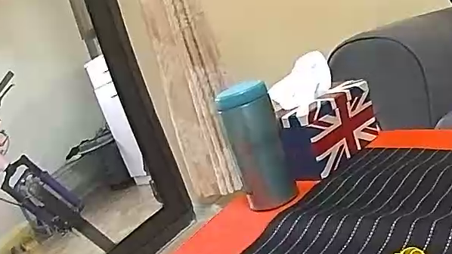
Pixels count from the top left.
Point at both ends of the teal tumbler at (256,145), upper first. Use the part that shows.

(237,84) and (275,207)

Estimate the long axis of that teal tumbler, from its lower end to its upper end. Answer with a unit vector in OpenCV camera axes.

[-0.32, -0.93, -0.20]

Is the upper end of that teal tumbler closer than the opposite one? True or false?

True

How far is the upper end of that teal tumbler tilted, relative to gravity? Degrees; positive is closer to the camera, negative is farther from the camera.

0

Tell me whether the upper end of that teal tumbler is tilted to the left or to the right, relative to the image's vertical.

Left

